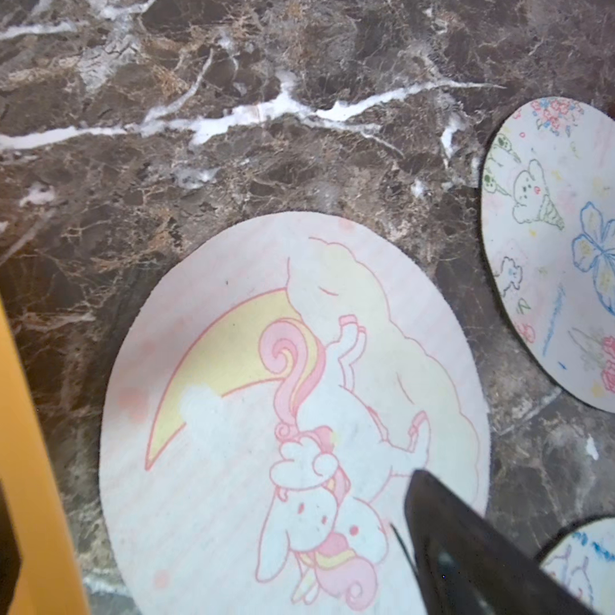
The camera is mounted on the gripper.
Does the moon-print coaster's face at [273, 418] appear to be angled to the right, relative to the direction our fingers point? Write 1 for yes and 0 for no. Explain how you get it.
Normal (right, down, forward): x=0.49, y=-0.07, z=-0.87
Fingers: x=-0.20, y=-0.53, z=0.83
Result: 1
